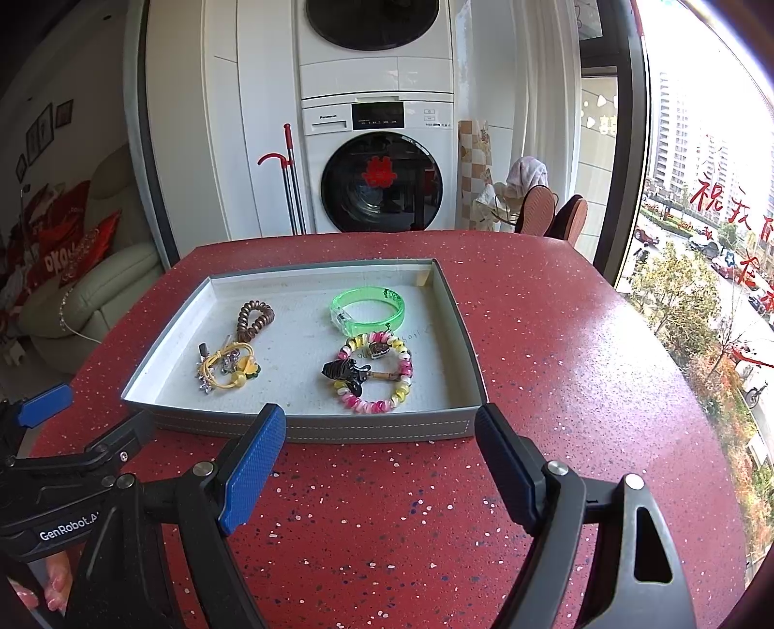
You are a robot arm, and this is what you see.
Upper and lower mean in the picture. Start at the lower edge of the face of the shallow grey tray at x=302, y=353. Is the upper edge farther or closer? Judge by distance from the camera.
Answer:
Farther
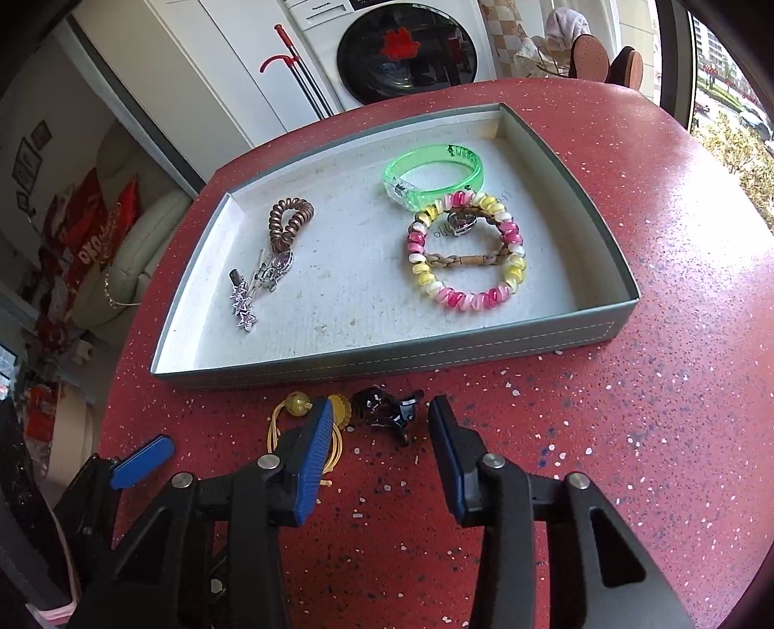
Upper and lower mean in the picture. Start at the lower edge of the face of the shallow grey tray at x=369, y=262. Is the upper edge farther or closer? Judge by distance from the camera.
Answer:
Farther
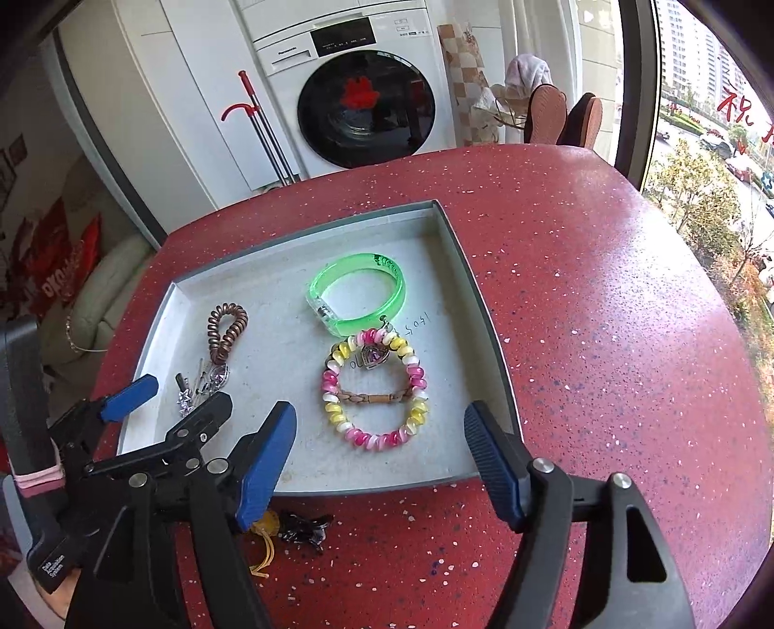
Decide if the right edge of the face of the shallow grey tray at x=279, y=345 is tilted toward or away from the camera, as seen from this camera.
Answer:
Toward
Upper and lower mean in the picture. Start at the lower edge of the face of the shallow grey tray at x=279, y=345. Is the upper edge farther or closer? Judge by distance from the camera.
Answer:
Farther
